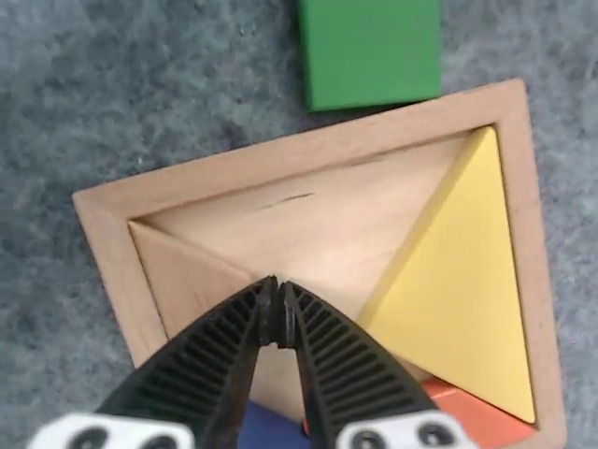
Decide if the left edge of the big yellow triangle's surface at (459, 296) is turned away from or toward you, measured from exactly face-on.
Toward me

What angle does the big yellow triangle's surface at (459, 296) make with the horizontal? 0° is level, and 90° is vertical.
2 degrees

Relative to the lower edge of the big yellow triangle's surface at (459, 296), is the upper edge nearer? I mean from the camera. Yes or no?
Yes

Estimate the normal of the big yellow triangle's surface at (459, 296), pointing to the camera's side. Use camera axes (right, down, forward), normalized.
x=0.14, y=0.16, z=-0.98

